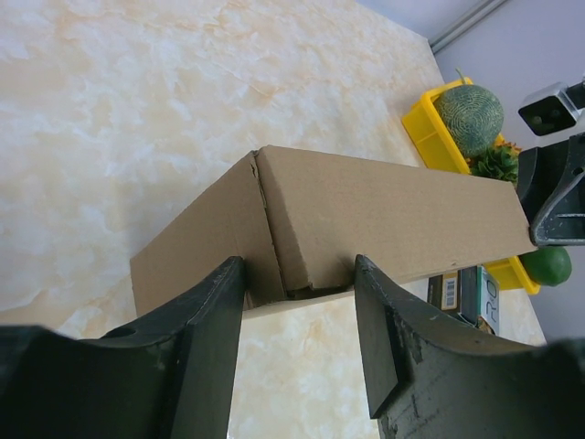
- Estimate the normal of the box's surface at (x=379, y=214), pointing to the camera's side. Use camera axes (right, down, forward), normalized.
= [0.59, -0.36, -0.72]
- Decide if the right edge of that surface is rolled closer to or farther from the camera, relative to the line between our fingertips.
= farther from the camera
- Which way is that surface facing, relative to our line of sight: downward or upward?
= upward
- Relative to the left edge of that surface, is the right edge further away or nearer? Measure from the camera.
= further away
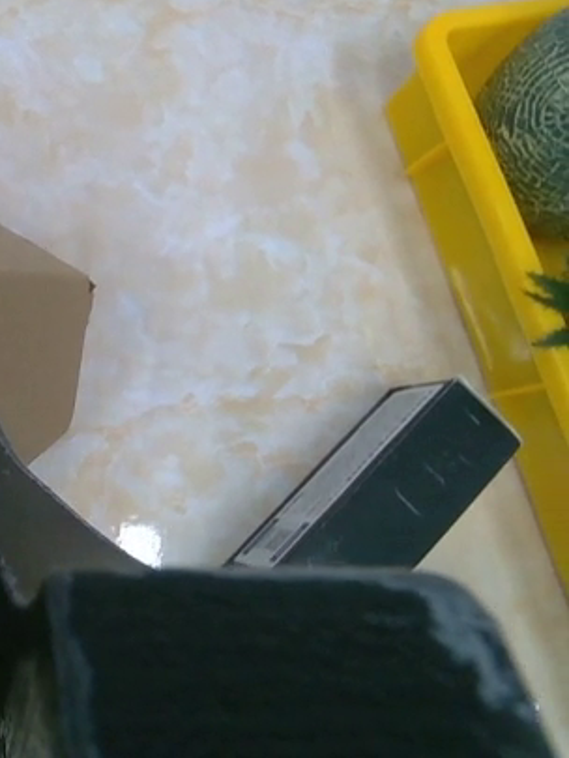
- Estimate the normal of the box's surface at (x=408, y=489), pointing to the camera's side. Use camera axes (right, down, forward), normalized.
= [0.39, -0.20, -0.90]
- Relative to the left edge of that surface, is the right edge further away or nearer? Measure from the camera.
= further away
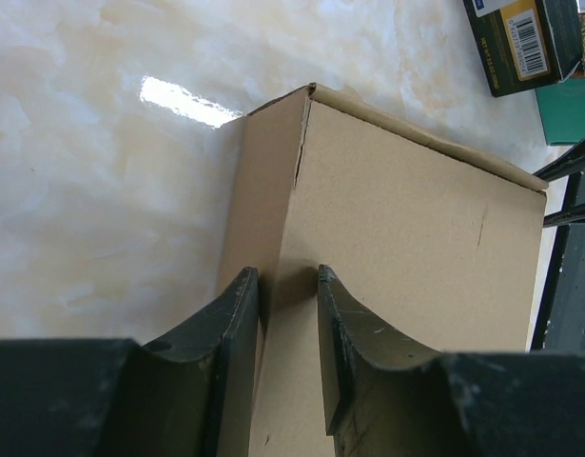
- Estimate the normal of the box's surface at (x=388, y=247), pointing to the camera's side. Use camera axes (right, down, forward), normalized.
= [0.50, 0.07, -0.86]
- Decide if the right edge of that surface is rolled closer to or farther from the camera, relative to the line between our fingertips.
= farther from the camera
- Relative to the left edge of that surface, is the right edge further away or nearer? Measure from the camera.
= further away
